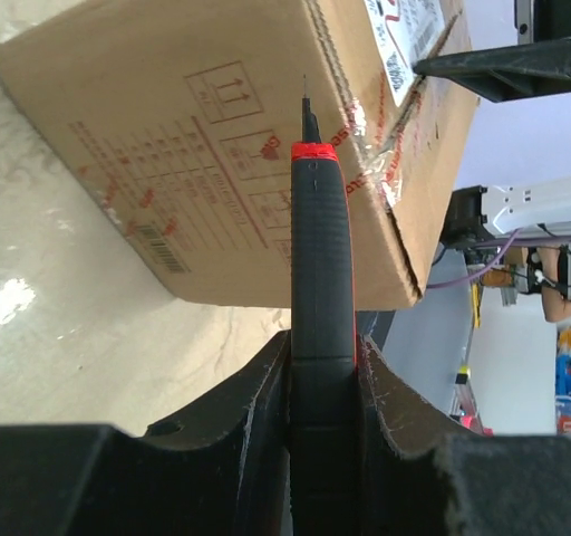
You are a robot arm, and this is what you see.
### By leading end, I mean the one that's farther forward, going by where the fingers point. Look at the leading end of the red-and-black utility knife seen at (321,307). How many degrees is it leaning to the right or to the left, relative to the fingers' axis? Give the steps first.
Ends: upper (317,94); lower (327,535)
Axis, lower to upper (right, down, forward): [0.00, -0.97, 0.24]
Fingers: [0.09, -0.74, 0.67]
Result: 2° left.

